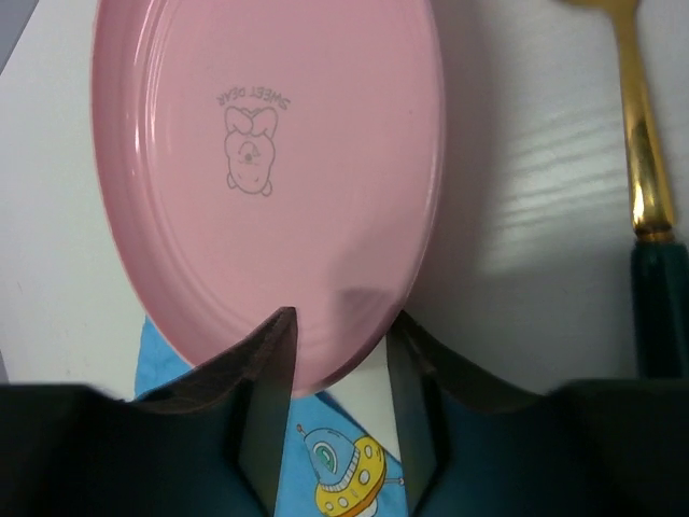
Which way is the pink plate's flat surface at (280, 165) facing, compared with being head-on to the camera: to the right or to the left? To the left
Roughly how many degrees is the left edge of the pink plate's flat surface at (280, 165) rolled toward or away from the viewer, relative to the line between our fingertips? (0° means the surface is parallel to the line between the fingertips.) Away from the viewer by 36 degrees
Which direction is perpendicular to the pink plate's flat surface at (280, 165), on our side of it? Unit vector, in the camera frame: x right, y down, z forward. [-0.60, 0.12, -0.79]
